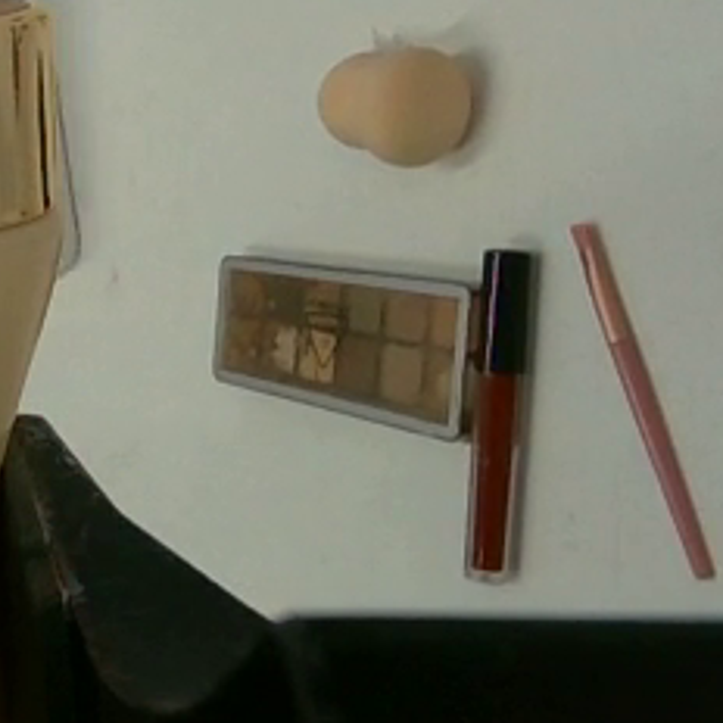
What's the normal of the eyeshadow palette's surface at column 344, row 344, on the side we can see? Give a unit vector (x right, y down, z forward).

[-0.71, 0.04, -0.70]

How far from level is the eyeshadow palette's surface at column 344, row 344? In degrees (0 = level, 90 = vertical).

2 degrees

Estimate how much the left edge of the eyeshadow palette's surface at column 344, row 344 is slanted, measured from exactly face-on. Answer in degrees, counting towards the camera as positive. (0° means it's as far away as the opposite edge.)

-46

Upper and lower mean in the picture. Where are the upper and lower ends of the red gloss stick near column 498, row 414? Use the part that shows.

column 513, row 250 and column 484, row 580

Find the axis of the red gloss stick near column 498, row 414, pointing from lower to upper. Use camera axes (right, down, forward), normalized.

[0.08, -0.99, -0.12]

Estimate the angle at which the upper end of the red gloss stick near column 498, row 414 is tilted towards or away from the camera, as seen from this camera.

Towards by 8 degrees

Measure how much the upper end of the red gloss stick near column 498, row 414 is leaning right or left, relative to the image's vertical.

Right by 5 degrees

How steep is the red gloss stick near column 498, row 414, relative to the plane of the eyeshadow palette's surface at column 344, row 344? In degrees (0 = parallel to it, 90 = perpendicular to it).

1 degree

